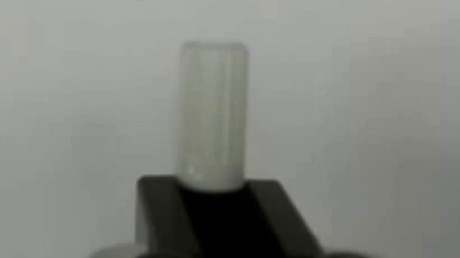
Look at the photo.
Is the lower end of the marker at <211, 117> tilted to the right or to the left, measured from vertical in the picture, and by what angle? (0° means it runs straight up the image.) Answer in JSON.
{"direction": "left", "degrees": 1}
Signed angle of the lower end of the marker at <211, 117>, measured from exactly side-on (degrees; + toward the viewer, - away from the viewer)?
0
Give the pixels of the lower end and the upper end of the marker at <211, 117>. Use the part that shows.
<209, 192> and <213, 42>
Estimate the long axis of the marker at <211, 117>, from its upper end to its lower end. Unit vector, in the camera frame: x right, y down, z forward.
(-0.02, 1.00, 0.01)
